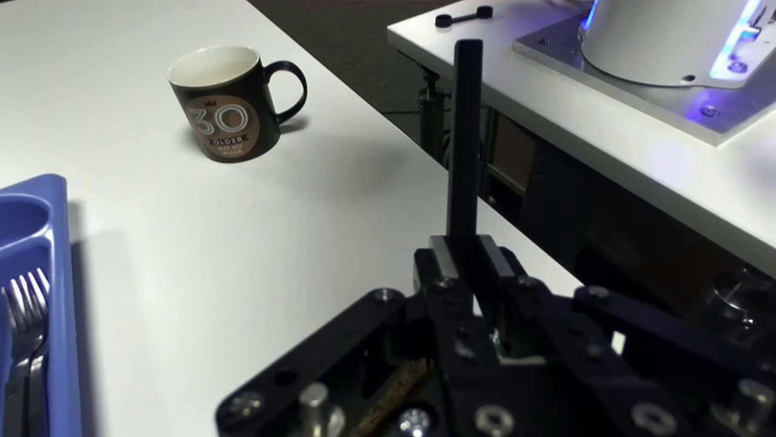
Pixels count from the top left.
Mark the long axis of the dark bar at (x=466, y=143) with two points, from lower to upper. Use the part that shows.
(x=462, y=239) and (x=469, y=39)
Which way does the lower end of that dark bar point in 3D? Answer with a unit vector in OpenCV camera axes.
(-0.02, 1.00, 0.07)
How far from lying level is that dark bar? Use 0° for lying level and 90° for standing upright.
47°
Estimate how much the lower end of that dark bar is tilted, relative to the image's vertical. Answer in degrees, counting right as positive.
-2
